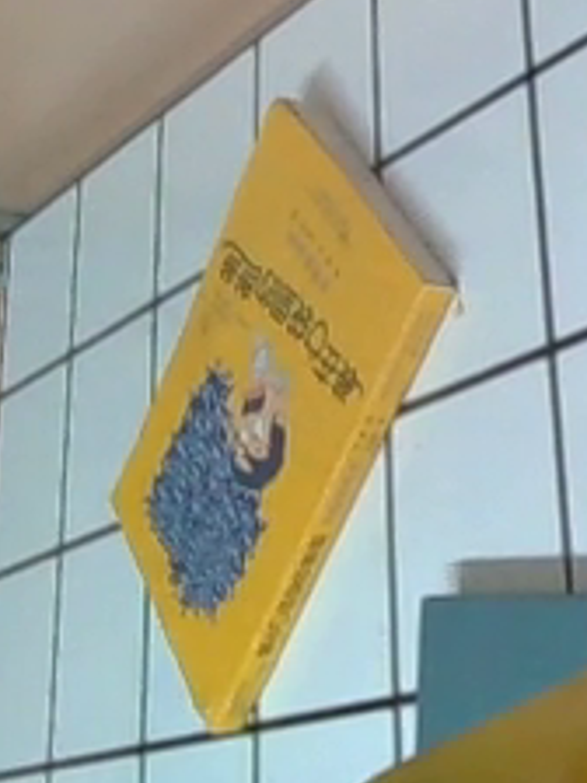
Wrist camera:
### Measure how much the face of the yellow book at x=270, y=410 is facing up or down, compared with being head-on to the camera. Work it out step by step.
Normal (right, down, forward): (-0.87, -0.05, -0.49)
Result: Up by 6°.

